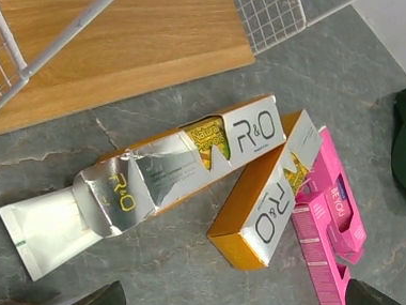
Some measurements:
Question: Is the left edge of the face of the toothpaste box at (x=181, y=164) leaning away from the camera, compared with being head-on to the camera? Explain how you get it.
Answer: Normal (right, down, forward): x=0.69, y=-0.20, z=-0.70
Result: No

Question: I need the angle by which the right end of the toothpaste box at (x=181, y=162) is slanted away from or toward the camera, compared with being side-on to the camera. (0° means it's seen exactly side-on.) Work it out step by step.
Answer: Ends: right (x=280, y=112); left (x=81, y=213)
Axis, left to right (right, down, forward): x=0.62, y=-0.32, z=0.71
Result: Away by 46 deg

